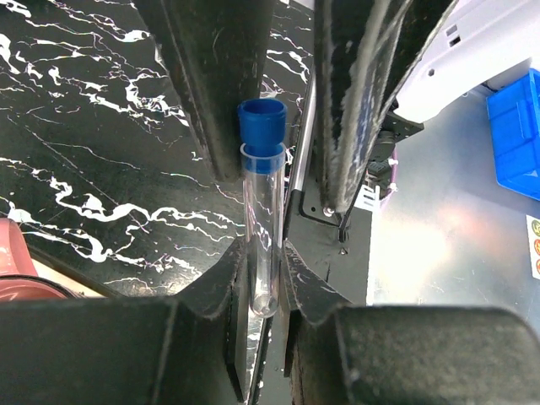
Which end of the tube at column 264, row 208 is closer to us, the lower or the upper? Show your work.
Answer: Ends: upper column 265, row 99; lower column 264, row 317
Axis, lower to upper (right, down, forward): (0.01, -0.80, -0.60)
Result: the upper end
